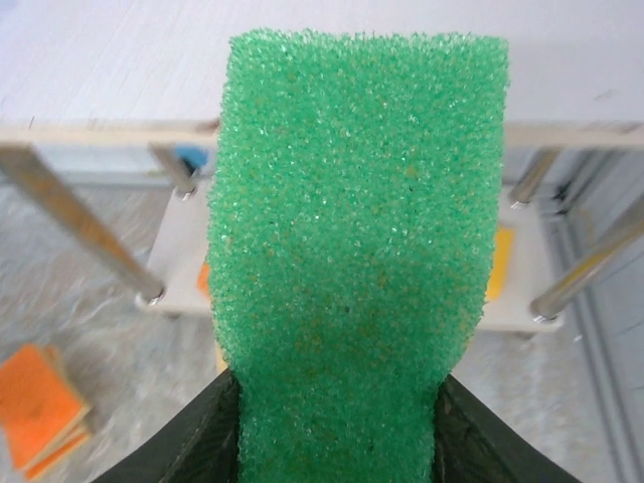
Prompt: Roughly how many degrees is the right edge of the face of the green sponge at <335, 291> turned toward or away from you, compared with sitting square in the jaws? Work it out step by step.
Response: Normal (right, down, forward): [-0.02, 0.07, -1.00]
Line between the fingertips: [1.00, -0.01, -0.03]
Result: Away from me by 1°

